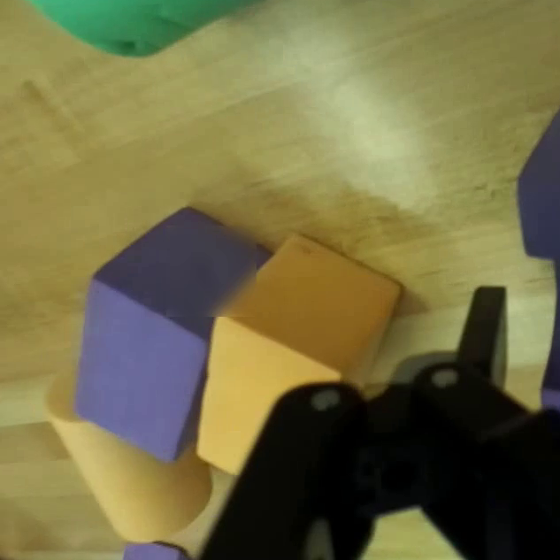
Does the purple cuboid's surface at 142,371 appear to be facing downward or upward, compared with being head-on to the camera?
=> downward
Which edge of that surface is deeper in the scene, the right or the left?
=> the left edge
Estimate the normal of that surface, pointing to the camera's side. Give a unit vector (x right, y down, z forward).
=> x=-0.53, y=0.56, z=-0.63
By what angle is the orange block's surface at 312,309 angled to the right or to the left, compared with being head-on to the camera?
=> 10 degrees to the right
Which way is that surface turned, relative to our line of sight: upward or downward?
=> upward
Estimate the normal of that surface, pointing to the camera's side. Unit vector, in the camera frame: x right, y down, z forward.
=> x=0.11, y=-0.61, z=-0.78
